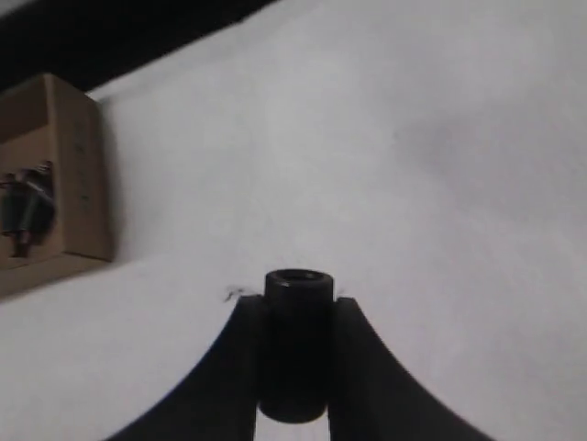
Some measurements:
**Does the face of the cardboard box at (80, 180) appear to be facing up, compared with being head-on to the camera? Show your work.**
Normal (right, down, forward): x=0.91, y=-0.34, z=-0.26
Result: Yep.

